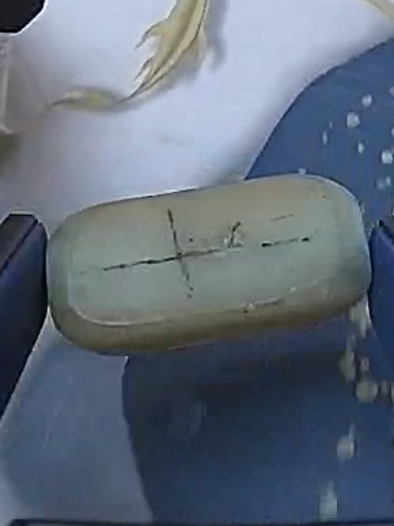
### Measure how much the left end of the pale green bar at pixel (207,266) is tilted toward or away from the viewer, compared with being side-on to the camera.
toward by 4°

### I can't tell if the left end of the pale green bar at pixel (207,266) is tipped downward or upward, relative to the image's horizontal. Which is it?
down

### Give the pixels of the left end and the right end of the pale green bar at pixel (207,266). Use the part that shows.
(47,291) and (366,237)

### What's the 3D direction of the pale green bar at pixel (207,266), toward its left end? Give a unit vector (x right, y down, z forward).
(-0.98, 0.17, -0.06)

